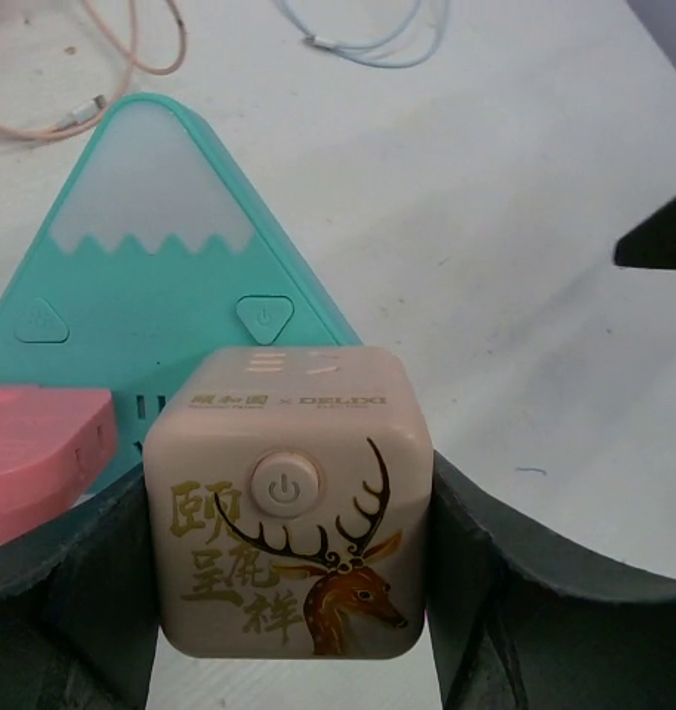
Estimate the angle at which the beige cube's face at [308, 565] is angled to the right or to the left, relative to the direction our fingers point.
1 degree left
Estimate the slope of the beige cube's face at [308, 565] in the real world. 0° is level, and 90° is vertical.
34 degrees
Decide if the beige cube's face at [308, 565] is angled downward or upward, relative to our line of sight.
down
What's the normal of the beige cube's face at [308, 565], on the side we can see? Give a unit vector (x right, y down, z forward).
[0.01, 0.14, -0.99]
